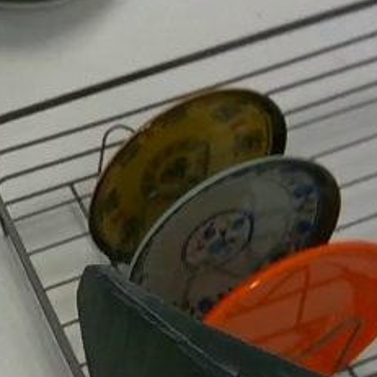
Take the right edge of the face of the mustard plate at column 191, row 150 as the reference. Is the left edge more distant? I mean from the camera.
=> No.
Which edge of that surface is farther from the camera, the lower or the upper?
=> Lower.
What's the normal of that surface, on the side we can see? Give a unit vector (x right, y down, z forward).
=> (0.51, 0.49, -0.70)
